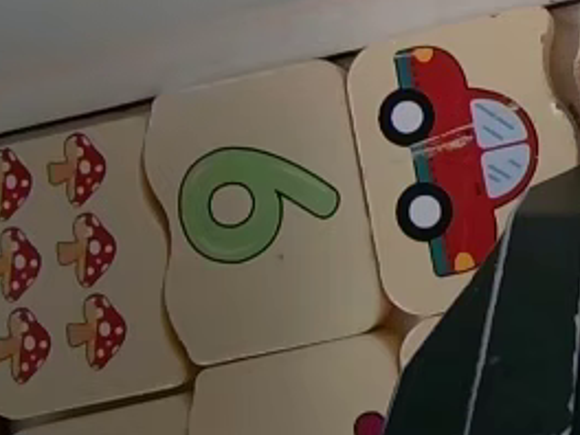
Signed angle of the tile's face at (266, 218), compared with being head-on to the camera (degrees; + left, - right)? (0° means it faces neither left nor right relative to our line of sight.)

27

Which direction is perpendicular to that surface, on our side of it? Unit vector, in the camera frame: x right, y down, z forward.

x=-0.43, y=0.01, z=-0.90

